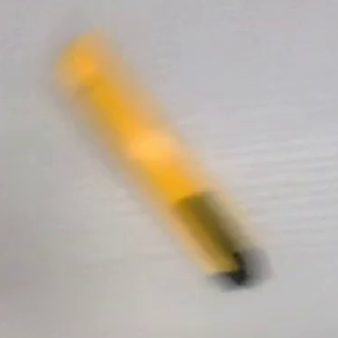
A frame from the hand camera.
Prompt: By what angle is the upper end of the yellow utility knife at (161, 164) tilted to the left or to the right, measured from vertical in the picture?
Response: 36° left

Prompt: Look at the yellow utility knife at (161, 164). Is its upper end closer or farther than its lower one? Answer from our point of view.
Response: closer

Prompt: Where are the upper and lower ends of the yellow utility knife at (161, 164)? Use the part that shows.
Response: (71, 42) and (248, 283)

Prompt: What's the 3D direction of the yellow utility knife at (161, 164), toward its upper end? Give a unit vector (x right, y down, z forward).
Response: (-0.59, -0.79, -0.16)

